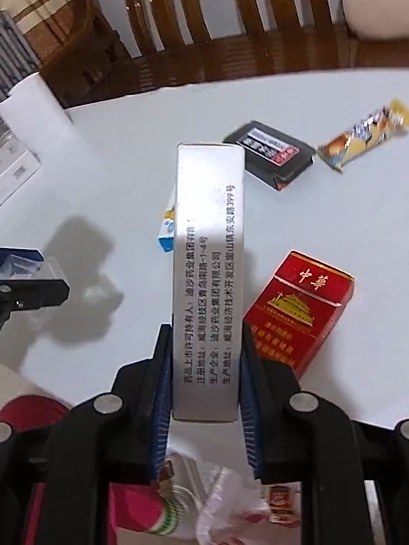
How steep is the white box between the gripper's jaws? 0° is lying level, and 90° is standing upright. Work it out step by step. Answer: Ends: upper column 213, row 143; lower column 205, row 421
Axis, lower to upper (right, down, forward): x=0.03, y=-0.99, z=-0.11
Up: x=-0.35, y=-0.51, z=-0.79
Result: 36°
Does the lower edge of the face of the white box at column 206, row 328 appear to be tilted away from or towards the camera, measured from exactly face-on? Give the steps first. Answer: Normal (right, down, forward): x=-0.02, y=0.10, z=-1.00
Result: Away from the camera
